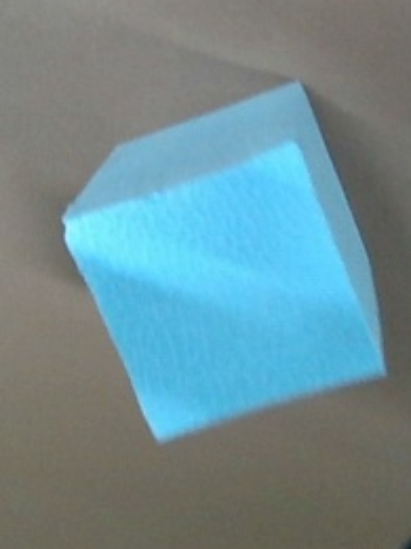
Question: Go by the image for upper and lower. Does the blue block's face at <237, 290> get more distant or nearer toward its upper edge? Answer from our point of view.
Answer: nearer

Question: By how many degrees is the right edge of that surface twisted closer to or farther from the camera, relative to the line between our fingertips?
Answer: closer by 3 degrees

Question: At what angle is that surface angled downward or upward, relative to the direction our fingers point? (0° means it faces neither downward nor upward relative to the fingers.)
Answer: down by 4 degrees

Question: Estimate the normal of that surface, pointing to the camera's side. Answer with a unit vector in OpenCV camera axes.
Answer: x=-0.09, y=0.40, z=-0.91

